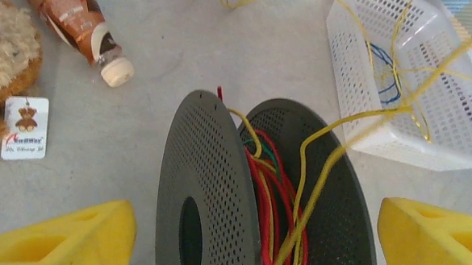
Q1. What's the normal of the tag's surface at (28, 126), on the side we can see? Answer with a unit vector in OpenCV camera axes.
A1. [0.46, -0.02, -0.89]

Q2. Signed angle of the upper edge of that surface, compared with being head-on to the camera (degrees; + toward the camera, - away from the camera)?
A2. -2

